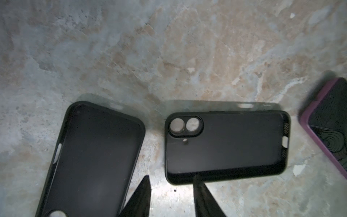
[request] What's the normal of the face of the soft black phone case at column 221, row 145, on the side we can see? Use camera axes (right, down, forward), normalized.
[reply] [0.14, 0.08, -0.99]
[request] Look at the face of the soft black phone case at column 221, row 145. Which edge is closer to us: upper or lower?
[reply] upper
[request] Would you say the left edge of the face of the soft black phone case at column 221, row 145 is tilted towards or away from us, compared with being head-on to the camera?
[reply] towards
